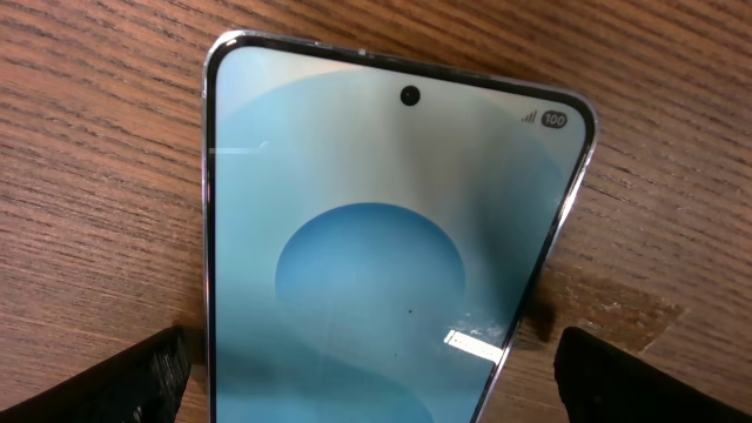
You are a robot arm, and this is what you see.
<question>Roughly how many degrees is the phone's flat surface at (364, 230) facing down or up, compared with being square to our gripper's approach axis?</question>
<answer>2° up.</answer>
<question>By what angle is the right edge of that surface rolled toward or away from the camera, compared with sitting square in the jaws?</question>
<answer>2° away from the camera.</answer>
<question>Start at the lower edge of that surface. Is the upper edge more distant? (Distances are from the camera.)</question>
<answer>No.</answer>
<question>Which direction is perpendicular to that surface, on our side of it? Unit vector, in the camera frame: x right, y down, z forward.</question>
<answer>x=0.03, y=0.40, z=-0.92</answer>
